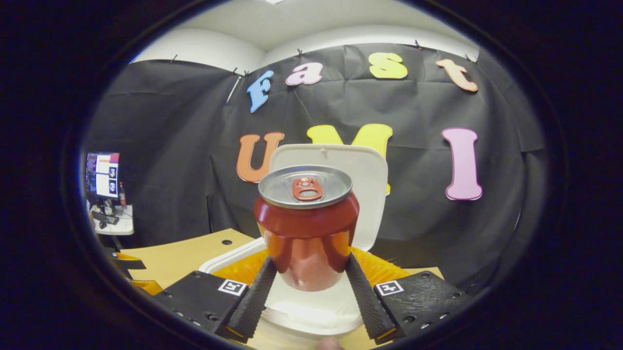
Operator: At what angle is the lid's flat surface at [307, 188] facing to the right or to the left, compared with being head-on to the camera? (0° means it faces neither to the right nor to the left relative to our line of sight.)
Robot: 4 degrees to the left.
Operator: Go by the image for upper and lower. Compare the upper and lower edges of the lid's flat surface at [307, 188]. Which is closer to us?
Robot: The lower edge.
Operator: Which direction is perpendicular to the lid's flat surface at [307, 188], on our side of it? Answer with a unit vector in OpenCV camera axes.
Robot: (-0.02, -0.87, -0.49)
